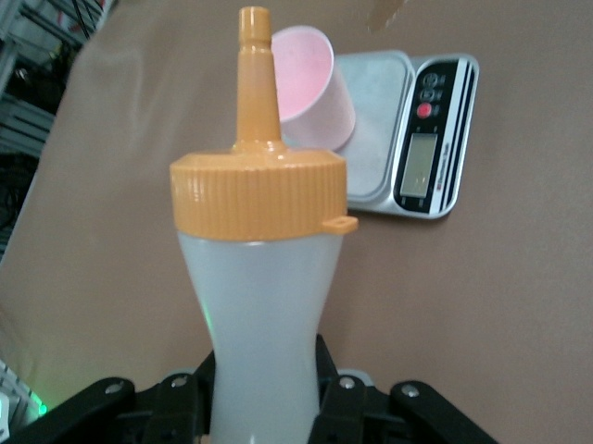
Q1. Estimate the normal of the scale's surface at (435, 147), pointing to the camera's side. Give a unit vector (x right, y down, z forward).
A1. x=-0.41, y=-0.22, z=-0.88

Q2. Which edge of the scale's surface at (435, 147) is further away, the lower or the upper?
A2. upper

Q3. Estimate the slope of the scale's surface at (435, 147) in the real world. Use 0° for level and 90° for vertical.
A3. 3°

